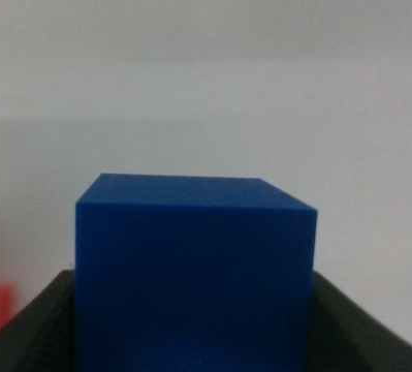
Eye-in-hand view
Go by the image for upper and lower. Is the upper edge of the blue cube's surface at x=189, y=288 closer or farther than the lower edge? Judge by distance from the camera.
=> Closer
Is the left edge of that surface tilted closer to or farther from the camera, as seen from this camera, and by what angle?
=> Closer by 8 degrees
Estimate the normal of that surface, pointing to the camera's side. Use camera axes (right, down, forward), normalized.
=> x=0.17, y=0.10, z=-0.98
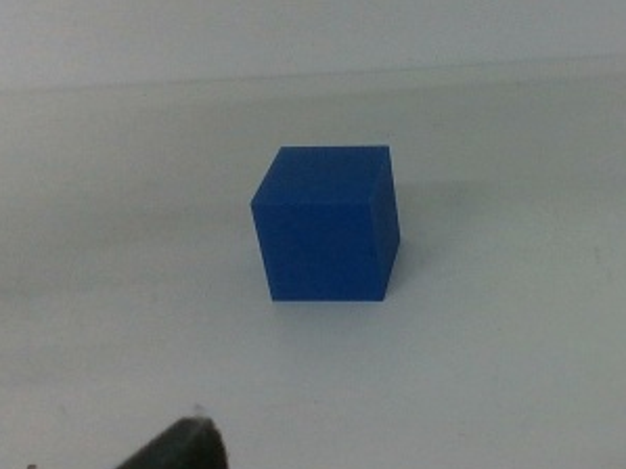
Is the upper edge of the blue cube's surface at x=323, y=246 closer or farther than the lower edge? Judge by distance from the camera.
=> Closer
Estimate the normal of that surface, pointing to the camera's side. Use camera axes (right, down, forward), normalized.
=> x=-0.17, y=0.60, z=-0.78
